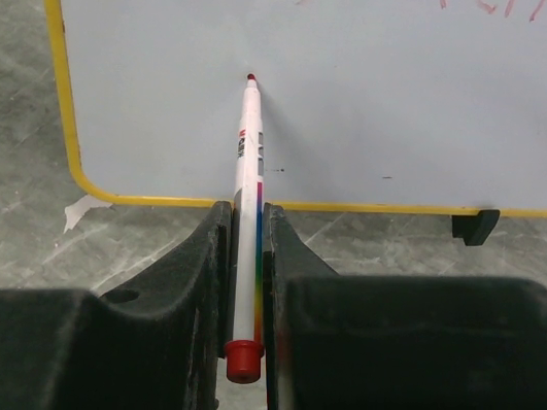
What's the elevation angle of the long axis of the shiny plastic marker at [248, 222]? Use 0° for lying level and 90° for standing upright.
37 degrees.
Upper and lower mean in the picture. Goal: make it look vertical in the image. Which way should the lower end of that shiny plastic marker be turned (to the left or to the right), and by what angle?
Turn it 2 degrees right.
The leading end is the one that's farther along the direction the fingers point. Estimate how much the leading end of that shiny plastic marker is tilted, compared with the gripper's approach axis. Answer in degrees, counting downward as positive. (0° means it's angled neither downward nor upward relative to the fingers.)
10
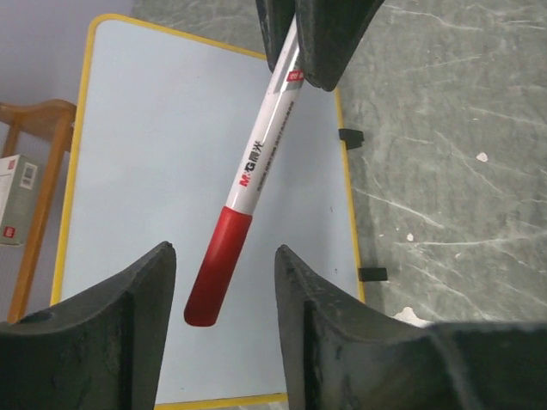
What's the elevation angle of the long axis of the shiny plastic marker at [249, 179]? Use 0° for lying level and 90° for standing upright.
9 degrees.
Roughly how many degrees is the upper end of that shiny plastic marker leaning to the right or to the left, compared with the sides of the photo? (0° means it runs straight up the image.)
20 degrees right.
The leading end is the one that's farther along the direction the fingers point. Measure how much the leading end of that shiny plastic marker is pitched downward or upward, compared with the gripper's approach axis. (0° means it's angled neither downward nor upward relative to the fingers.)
45 degrees up.
